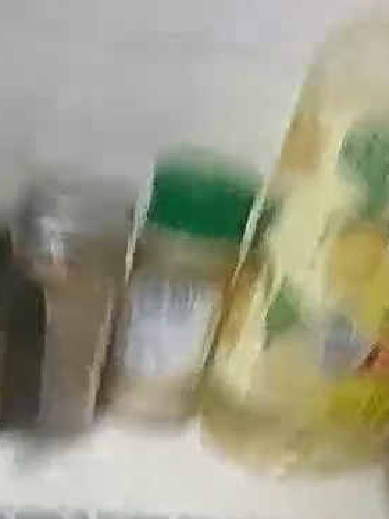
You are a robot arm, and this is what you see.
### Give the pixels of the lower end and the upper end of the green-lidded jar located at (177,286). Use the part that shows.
(143,419) and (215,156)

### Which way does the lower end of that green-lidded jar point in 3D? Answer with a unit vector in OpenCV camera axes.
(-0.23, 0.92, 0.30)

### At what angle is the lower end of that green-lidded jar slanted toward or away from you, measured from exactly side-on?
away by 20°

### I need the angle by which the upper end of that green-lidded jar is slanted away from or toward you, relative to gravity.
away by 3°

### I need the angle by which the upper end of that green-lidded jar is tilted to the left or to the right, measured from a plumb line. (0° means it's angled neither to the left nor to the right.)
0°

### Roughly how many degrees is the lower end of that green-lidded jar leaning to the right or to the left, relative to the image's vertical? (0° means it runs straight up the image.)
left by 15°

